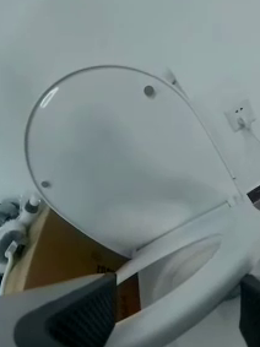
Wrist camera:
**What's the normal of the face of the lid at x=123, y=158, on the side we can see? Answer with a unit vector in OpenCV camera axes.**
(-0.10, 0.53, -0.84)

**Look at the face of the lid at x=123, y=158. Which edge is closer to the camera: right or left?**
right

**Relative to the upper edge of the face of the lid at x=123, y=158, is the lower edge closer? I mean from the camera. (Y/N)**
N

